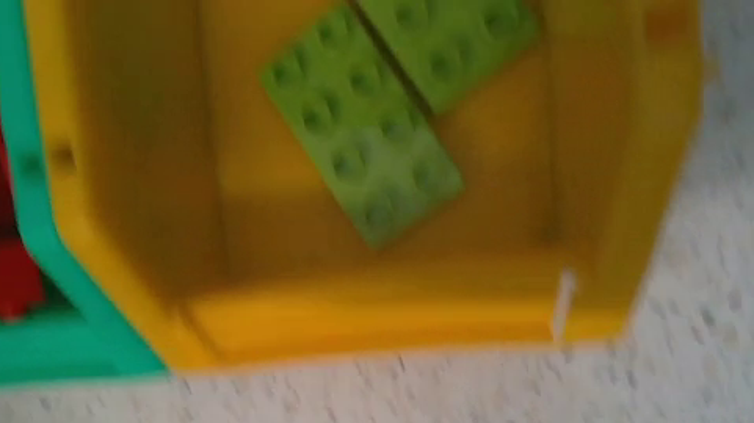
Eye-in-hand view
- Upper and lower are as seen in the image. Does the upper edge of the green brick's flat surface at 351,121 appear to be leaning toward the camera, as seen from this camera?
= no
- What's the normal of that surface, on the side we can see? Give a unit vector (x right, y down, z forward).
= [-0.10, -0.07, -0.99]
